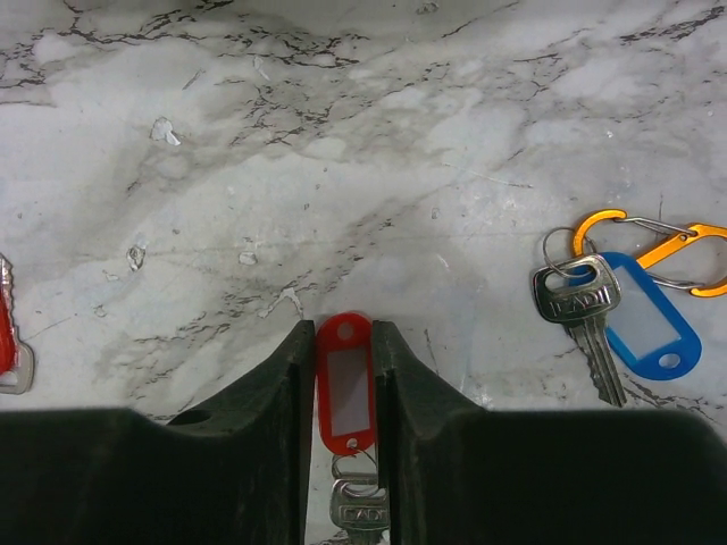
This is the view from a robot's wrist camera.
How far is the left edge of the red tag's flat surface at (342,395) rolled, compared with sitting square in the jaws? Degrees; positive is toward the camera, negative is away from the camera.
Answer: -6
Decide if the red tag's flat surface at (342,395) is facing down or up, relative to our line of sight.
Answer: Down.
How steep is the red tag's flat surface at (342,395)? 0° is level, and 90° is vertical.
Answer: 1 deg.
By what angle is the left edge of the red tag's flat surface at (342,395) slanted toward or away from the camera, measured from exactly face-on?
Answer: 8 deg away from the camera.
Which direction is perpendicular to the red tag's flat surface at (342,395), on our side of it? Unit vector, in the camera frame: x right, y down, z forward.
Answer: [-0.08, 0.07, -0.99]
